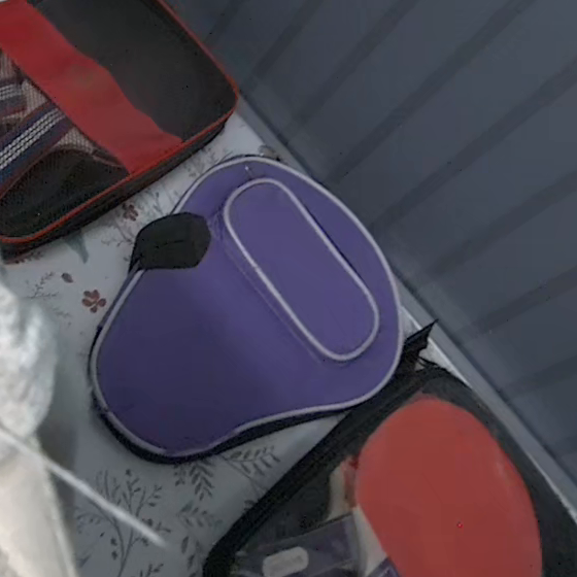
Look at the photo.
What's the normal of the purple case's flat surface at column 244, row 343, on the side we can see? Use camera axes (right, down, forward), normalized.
[0.49, -0.44, -0.75]
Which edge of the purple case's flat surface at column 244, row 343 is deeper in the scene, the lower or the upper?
upper
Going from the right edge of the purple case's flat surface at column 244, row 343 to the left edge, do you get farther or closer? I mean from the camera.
closer
